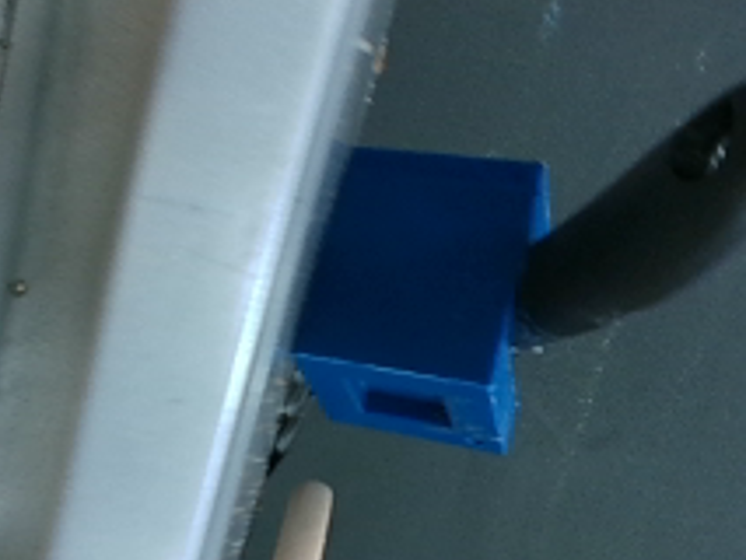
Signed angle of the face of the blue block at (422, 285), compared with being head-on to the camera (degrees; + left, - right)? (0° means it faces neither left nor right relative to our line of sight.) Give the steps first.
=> Normal (right, down, forward): (-0.16, -0.43, -0.89)
Result: 8
